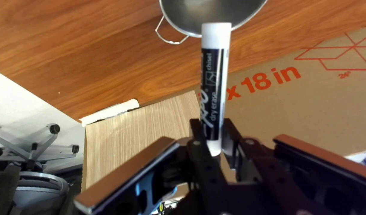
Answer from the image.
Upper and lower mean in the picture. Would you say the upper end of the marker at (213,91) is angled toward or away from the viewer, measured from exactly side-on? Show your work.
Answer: Ends: upper (216,22); lower (211,156)
Axis, lower to upper (right, down, forward): [-0.02, -0.91, -0.41]
Result: toward
